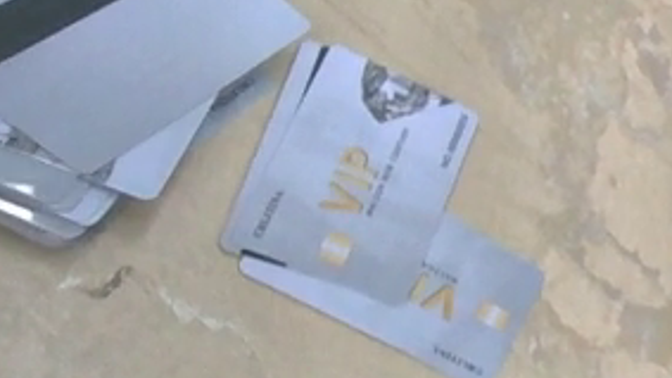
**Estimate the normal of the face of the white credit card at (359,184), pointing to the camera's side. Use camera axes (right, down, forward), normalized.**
(0.27, -0.38, -0.89)

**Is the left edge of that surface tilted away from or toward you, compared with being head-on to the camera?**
Toward me.

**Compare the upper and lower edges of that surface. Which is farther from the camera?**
The upper edge.

